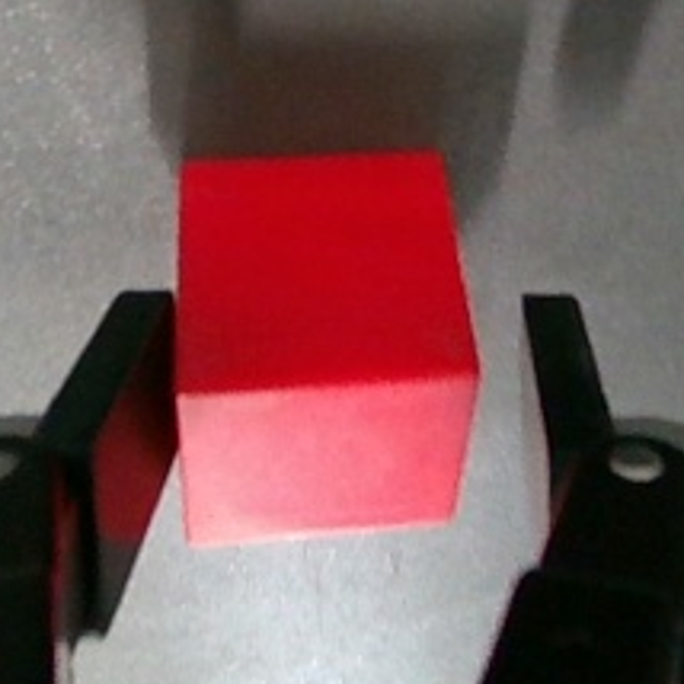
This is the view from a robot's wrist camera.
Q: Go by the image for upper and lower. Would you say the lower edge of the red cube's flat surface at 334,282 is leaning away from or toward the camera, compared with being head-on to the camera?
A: Toward the camera
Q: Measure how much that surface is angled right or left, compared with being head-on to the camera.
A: 2 degrees right
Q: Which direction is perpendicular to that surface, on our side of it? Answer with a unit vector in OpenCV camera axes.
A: x=0.03, y=-0.54, z=-0.84
